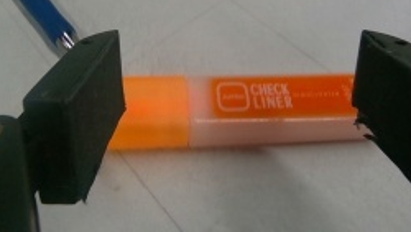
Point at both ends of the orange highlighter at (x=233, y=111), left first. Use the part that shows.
(x=109, y=114) and (x=362, y=108)
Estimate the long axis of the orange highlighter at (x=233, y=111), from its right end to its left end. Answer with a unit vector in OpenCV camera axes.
(-1.00, 0.02, -0.06)
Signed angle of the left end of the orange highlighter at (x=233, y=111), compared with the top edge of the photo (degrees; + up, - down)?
-1
